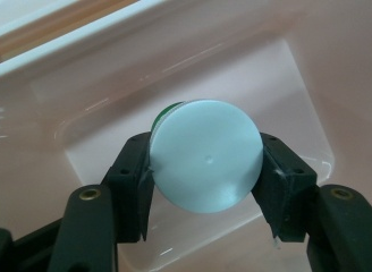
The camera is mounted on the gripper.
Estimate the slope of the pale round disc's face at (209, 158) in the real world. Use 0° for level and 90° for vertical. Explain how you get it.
Normal (right, down, forward): (0.10, 0.08, -0.99)
Up: (0.14, 0.11, -0.98)
Result: 3 deg
